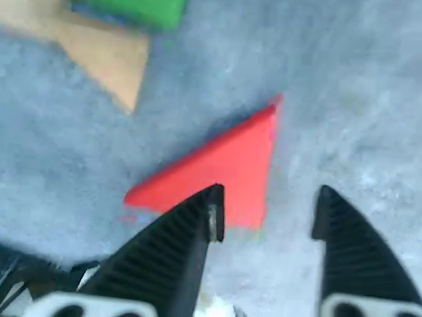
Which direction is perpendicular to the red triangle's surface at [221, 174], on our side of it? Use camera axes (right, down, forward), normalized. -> (-0.16, 0.69, -0.71)
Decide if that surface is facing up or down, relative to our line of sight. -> Down
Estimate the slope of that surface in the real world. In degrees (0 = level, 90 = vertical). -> 4°
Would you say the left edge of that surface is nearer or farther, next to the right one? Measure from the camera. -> Farther
